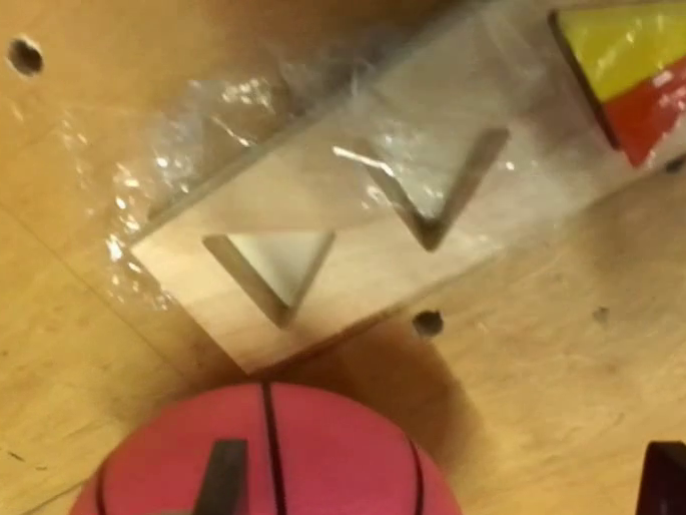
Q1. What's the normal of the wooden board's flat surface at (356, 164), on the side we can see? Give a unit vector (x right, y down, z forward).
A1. (-0.10, 0.51, -0.86)

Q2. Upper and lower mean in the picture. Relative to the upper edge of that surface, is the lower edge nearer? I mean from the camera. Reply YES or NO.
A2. NO

